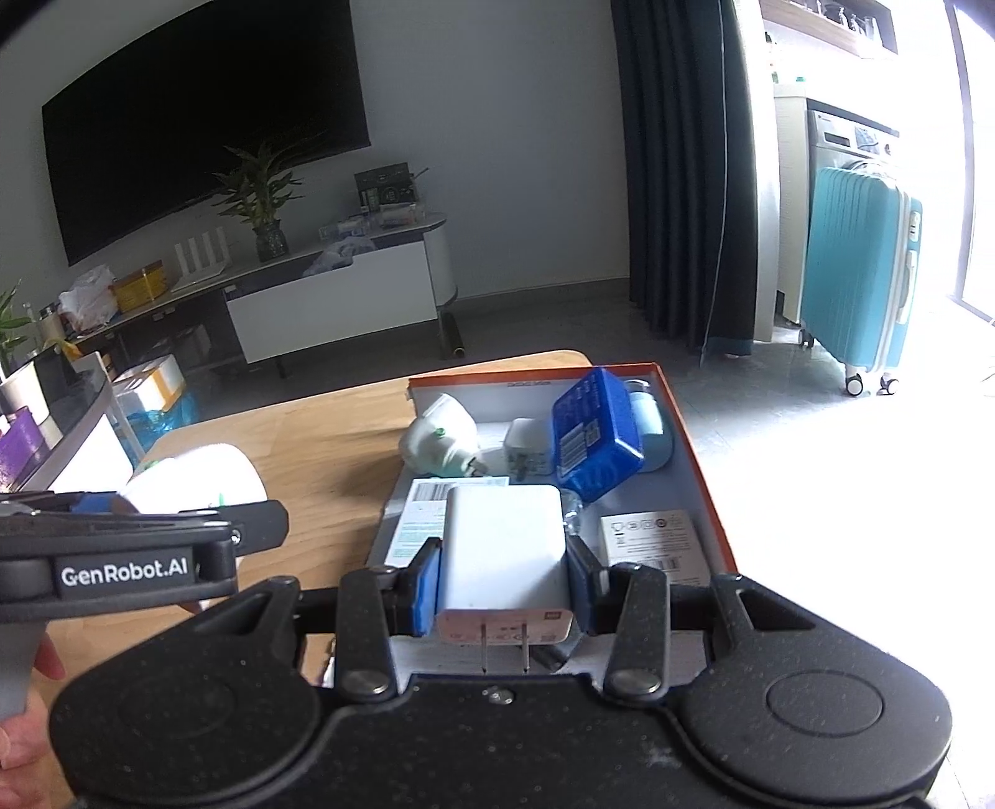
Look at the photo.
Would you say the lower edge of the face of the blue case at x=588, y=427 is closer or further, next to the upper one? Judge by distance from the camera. Closer.
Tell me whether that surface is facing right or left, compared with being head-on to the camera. Left.
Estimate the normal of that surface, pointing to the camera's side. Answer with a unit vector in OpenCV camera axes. x=-0.78, y=-0.48, z=-0.39
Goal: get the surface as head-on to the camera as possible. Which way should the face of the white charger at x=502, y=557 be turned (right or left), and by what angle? 0 deg.
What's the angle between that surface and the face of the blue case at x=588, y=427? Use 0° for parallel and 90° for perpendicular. 51 deg.
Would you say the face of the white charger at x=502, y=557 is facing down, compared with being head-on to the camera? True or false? False.
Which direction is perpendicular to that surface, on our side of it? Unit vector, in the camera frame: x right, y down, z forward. x=-0.01, y=-0.81, z=-0.58
